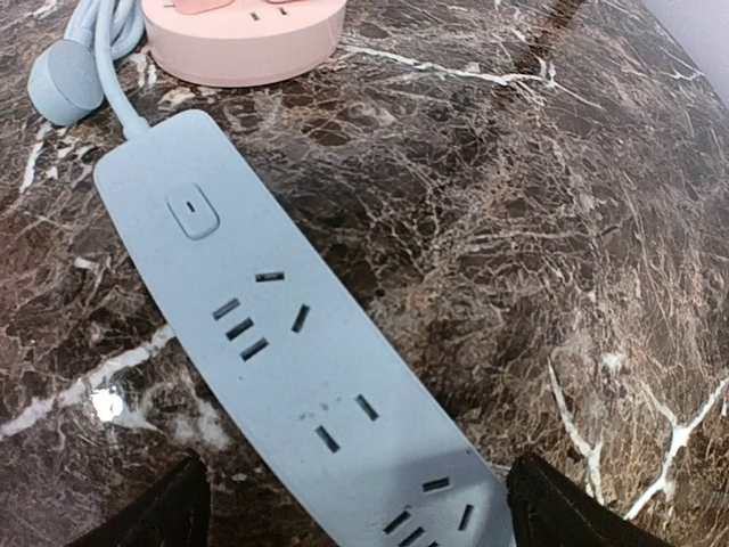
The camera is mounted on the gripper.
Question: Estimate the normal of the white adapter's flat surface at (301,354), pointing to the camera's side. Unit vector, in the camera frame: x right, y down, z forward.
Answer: x=0.19, y=-0.34, z=-0.92

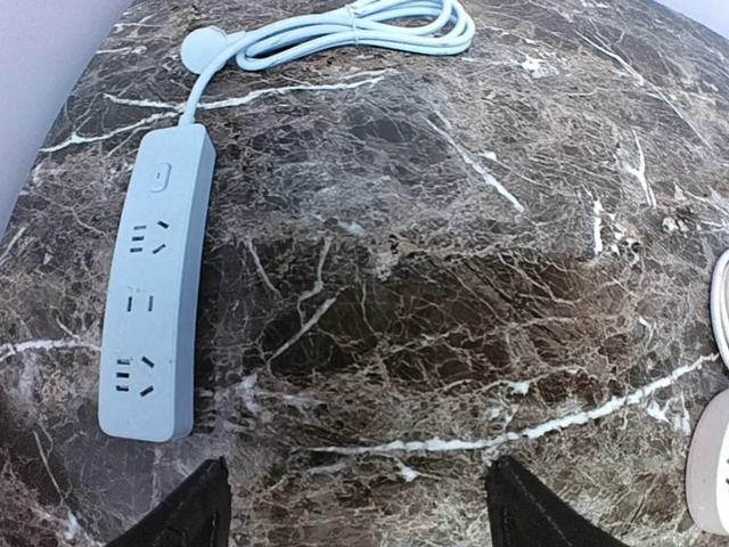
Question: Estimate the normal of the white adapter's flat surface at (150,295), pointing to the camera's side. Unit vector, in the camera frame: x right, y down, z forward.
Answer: x=0.02, y=-0.33, z=-0.95

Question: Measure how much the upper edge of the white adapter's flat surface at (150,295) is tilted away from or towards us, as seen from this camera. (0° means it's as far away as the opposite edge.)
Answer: 18 degrees away.

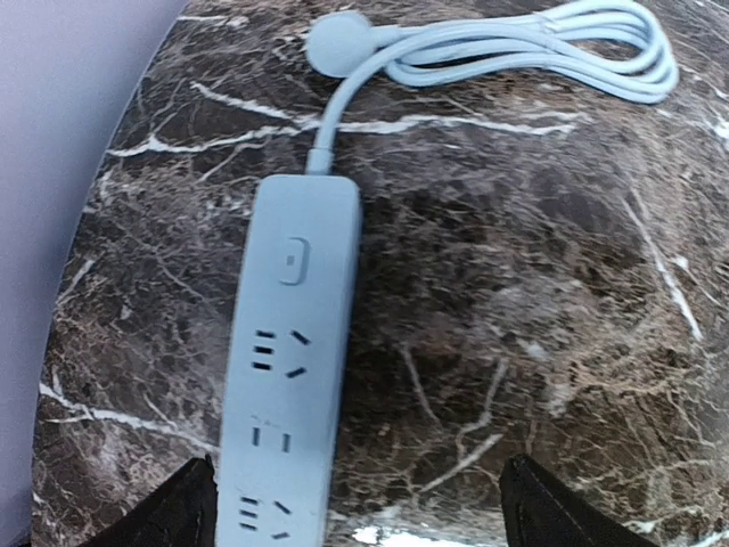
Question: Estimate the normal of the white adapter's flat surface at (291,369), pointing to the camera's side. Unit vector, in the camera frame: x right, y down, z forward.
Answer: x=-0.10, y=-0.19, z=-0.98

